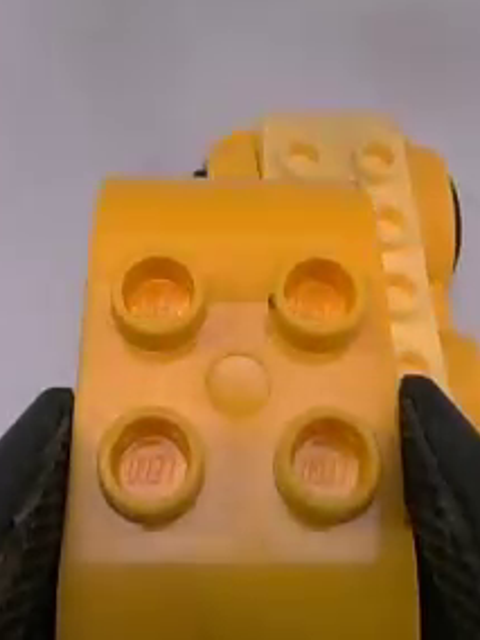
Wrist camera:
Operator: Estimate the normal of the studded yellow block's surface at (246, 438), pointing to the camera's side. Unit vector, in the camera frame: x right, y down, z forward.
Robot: (0.04, -0.39, -0.92)
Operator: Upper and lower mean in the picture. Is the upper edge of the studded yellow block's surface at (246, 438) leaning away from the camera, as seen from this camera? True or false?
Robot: true
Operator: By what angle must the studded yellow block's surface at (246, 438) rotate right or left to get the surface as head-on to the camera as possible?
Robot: turn it left by 3 degrees
